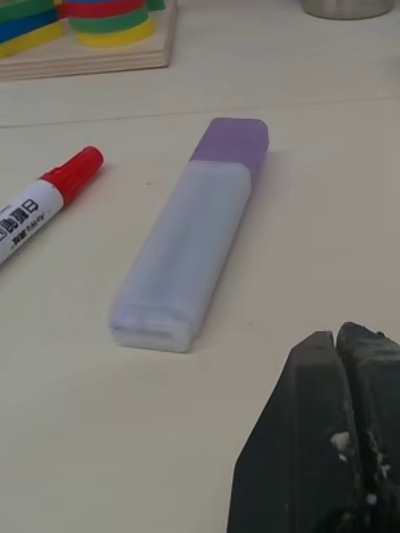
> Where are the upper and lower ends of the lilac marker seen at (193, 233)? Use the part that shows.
(247, 113) and (140, 352)
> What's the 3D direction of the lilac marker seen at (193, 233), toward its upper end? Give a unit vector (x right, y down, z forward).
x=0.30, y=-0.72, z=0.62
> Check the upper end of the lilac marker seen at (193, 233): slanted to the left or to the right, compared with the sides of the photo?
right
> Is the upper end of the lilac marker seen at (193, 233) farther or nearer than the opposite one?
farther
